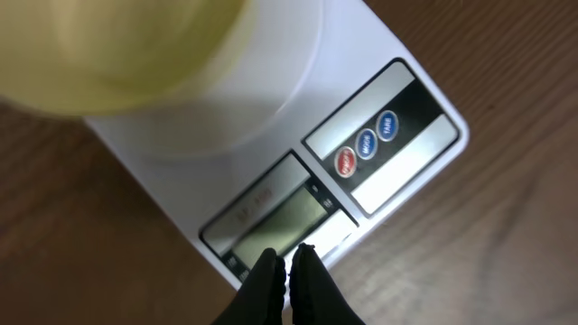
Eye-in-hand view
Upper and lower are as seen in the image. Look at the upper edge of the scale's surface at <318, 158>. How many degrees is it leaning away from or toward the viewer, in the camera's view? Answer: 3 degrees toward
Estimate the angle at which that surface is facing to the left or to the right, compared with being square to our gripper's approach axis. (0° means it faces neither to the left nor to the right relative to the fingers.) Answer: 2 degrees right
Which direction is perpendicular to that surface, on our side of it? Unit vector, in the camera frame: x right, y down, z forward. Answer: [0.02, 0.06, -1.00]
